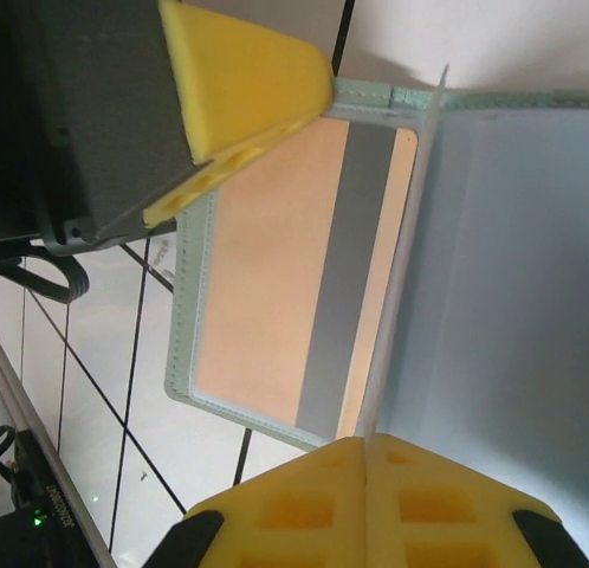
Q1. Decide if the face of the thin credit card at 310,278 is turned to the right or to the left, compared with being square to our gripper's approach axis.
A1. Left.

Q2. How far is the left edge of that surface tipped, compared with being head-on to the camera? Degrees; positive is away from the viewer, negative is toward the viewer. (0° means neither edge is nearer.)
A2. 29

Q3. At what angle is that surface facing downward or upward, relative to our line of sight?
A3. Down by 4 deg.

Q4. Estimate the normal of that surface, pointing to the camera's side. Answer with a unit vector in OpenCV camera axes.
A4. x=-0.51, y=0.07, z=-0.86

